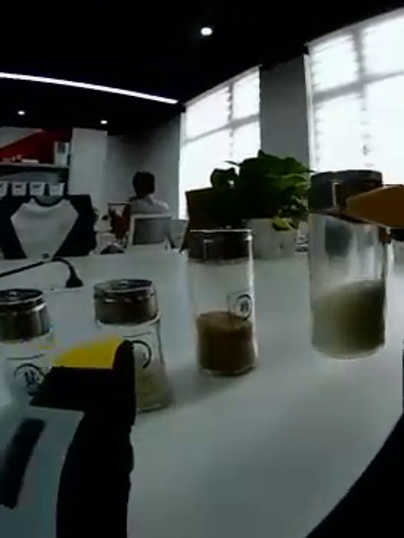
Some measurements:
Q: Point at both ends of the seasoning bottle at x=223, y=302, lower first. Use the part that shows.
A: x=230, y=374 and x=217, y=229
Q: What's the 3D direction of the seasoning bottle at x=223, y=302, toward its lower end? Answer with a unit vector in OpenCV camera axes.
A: x=0.07, y=0.99, z=0.15
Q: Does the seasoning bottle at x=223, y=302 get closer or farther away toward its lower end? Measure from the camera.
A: farther away
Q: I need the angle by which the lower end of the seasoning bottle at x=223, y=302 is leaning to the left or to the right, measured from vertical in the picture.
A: 5 deg right
